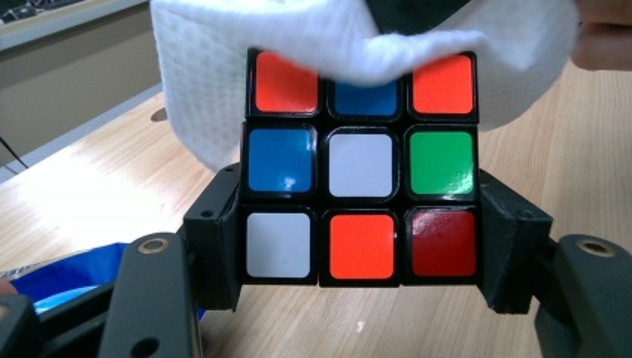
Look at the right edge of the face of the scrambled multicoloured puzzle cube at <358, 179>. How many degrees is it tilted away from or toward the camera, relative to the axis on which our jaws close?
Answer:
0°
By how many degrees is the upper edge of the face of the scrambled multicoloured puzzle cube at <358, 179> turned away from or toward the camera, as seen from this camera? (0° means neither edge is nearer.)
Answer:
7° away
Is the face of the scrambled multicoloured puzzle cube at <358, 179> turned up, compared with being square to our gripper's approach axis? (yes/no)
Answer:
yes
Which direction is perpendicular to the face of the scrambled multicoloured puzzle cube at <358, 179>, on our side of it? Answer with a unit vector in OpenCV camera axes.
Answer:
[0.00, -0.13, -0.99]
